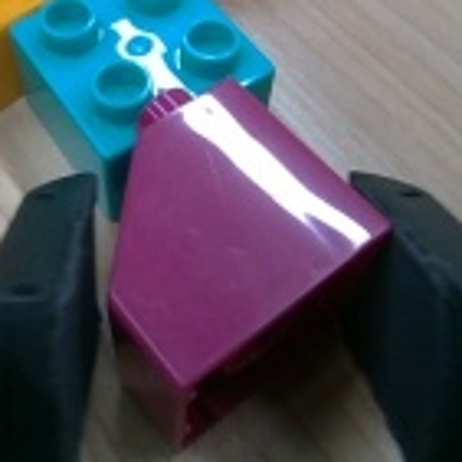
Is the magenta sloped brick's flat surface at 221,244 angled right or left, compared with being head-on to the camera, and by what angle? 4 degrees right
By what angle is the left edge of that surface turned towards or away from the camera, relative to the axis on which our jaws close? 1 degree away from the camera
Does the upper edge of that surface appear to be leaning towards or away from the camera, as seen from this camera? away from the camera
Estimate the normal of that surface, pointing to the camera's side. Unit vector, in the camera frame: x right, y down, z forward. [0.07, -0.49, -0.87]
